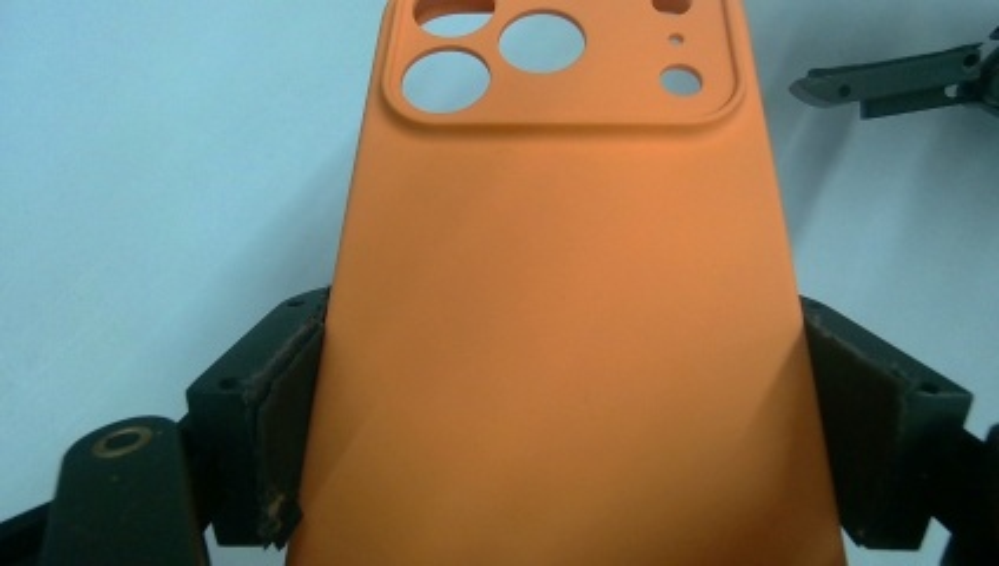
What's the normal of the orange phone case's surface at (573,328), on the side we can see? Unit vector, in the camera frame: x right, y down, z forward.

[-0.03, -0.32, -0.95]

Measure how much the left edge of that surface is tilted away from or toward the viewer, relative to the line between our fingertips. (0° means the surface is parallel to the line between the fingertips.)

away by 2°

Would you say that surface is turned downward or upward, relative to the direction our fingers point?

up

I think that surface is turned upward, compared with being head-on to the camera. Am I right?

yes

